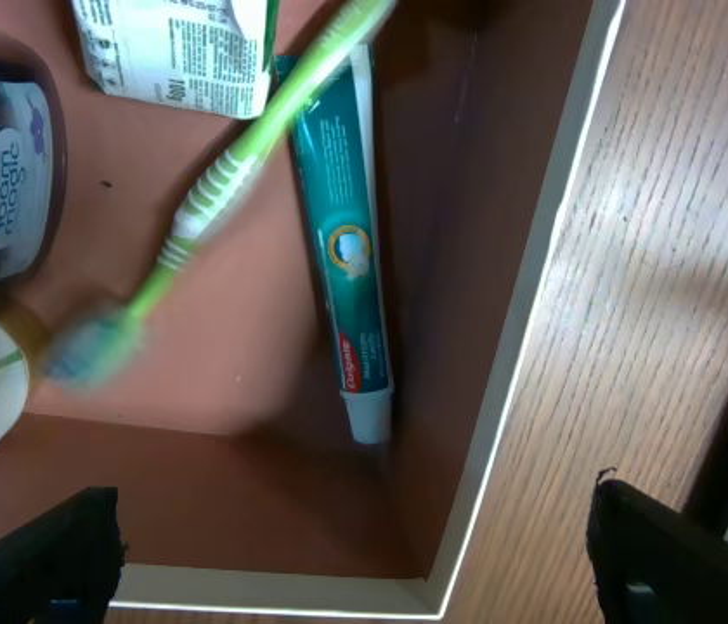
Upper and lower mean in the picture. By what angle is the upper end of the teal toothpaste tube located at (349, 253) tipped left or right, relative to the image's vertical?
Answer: Left by 7 degrees.
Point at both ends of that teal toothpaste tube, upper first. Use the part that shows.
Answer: (324, 49) and (372, 443)
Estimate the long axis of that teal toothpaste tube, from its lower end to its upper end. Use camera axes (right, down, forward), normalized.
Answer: x=-0.12, y=-0.98, z=-0.17
